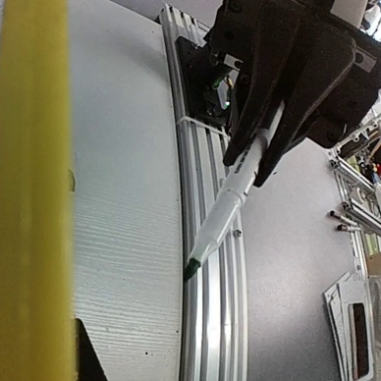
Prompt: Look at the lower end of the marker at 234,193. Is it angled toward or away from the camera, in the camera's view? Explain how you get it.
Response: Ends: lower 183,280; upper 277,101
Axis, upper to lower (right, down, forward): x=-0.46, y=0.68, z=-0.57
Result: toward

